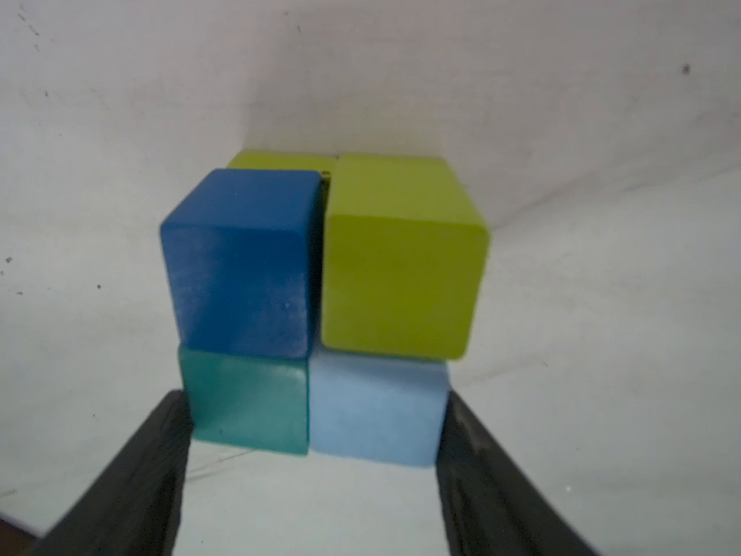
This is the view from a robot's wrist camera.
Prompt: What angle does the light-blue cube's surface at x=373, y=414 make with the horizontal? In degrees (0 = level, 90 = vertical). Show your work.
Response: Normal (right, down, forward): (-0.01, 0.56, -0.83)
Up: (0.01, 0.57, -0.82)
Result: 1 degree.

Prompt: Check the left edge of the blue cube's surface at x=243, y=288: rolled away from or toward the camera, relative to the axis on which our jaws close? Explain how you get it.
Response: Normal (right, down, forward): (0.00, 0.55, -0.84)
Line between the fingertips: (0.99, -0.02, 0.16)
Result: Away from the camera.

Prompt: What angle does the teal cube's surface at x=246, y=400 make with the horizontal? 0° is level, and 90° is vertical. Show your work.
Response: Normal (right, down, forward): (-0.01, 0.56, -0.83)
Up: (0.01, 0.57, -0.82)
Result: 1 degree.

